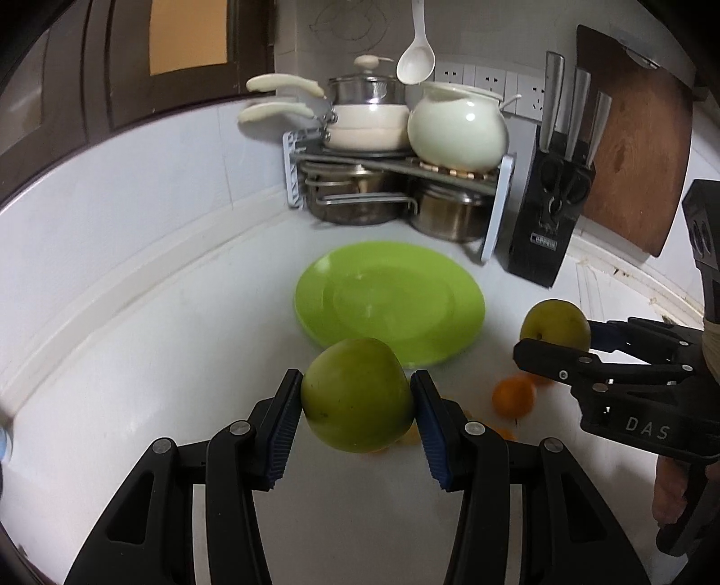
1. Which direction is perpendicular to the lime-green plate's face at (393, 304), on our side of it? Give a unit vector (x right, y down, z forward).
[0.00, -0.78, -0.63]
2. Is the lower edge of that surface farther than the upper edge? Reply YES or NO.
NO
